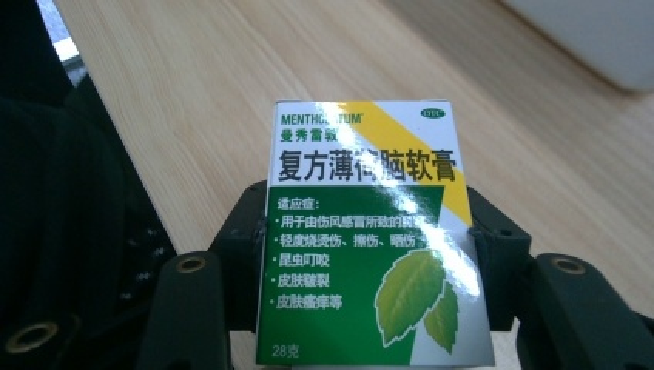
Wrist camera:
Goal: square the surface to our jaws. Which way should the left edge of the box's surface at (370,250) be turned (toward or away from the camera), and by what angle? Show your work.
Normal (right, down, forward): (-0.01, -0.42, -0.91)
Line between the fingertips: (1.00, 0.01, 0.01)
Result: Turn it toward the camera by 1 degree
